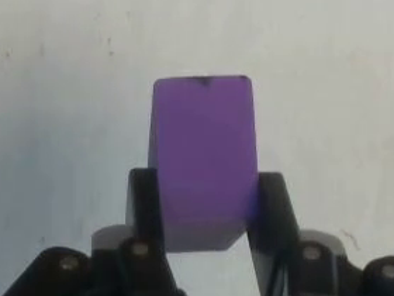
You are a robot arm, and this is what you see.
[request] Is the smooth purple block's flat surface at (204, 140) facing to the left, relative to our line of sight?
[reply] nope
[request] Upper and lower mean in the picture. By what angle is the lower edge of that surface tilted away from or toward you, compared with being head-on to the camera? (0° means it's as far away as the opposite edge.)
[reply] toward by 22°
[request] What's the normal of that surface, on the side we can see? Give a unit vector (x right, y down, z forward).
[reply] (0.12, -0.37, -0.92)
